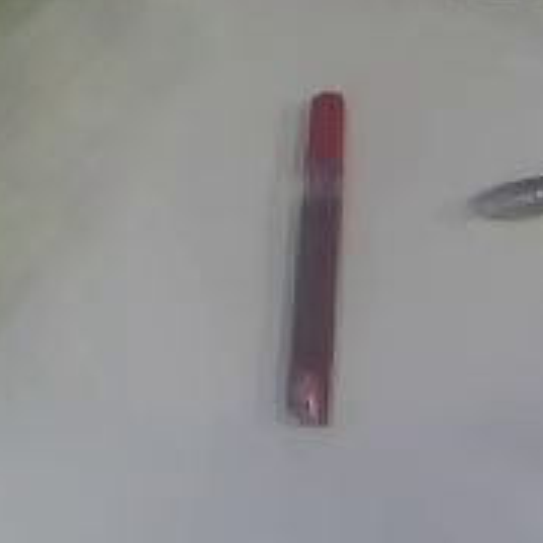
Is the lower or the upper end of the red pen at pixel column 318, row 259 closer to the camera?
lower
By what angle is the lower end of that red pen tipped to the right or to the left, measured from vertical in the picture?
4 degrees left
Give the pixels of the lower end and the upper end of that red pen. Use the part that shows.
column 307, row 425 and column 329, row 92
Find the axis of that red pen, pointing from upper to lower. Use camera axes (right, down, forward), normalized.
(-0.06, 0.89, -0.46)
